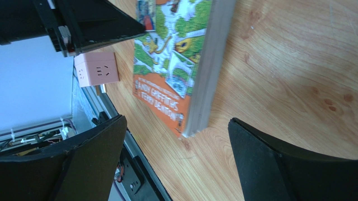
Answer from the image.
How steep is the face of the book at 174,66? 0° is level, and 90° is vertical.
4°

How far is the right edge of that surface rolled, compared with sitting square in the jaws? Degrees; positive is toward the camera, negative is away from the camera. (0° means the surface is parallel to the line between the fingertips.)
48

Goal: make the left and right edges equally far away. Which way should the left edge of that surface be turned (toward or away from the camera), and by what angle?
turn it toward the camera by 49°

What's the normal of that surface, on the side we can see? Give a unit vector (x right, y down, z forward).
[-0.74, 0.17, -0.65]

